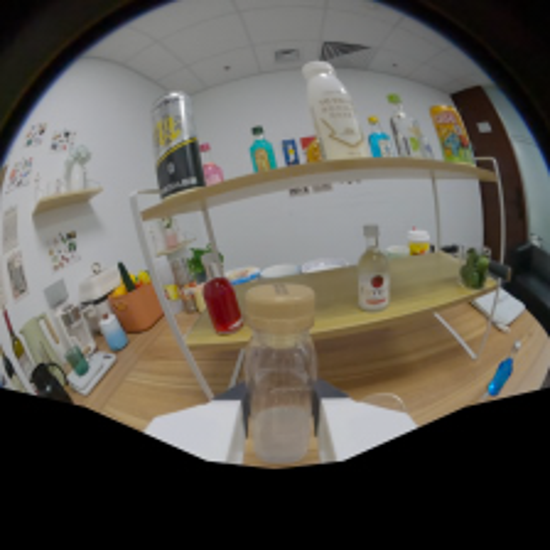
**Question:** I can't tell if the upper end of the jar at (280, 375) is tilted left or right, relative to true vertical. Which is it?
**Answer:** right

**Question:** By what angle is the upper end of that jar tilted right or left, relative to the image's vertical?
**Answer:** 0°

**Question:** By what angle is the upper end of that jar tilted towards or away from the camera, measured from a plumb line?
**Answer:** away from the camera by 11°

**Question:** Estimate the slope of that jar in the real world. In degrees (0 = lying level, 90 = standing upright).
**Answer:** 73°

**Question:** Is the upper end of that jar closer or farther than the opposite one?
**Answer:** closer

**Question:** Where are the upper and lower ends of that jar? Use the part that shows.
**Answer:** (279, 283) and (280, 463)

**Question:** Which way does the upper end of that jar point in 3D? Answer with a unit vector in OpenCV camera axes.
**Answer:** x=-0.02, y=-1.00, z=-0.10

